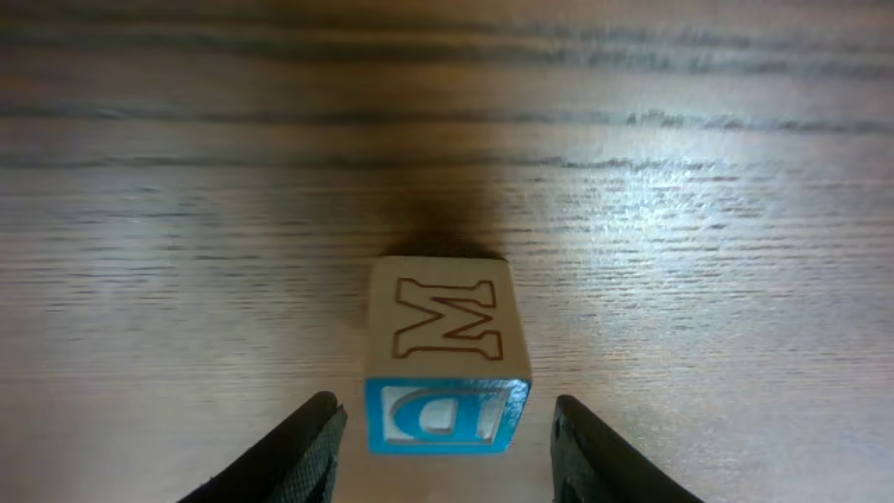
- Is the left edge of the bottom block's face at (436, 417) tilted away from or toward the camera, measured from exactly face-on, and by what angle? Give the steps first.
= Normal (right, down, forward): x=0.04, y=0.65, z=-0.76
Result: 3° toward
